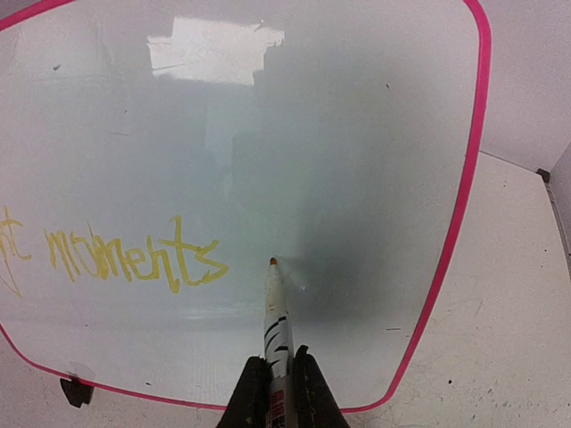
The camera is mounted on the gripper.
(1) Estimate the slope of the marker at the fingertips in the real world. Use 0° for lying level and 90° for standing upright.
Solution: 34°.
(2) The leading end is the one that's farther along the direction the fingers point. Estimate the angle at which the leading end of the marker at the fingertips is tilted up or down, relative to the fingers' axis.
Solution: 9° down.
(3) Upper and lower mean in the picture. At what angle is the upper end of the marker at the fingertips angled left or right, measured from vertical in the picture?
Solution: 4° left.
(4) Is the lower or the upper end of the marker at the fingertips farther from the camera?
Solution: Upper.
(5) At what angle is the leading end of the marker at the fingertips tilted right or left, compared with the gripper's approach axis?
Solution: 2° left.
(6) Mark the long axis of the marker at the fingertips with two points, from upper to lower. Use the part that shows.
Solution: (272,258) and (283,427)
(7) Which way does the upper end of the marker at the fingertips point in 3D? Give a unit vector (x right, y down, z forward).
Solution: (-0.06, -0.29, 0.95)
